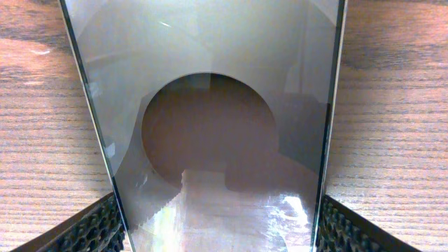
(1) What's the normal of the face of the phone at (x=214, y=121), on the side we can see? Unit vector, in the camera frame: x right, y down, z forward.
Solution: x=-0.04, y=0.37, z=-0.93
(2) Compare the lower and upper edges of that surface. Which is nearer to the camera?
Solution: The upper edge.
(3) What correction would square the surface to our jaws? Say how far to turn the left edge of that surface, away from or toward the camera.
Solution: Turn it toward the camera by 2°.
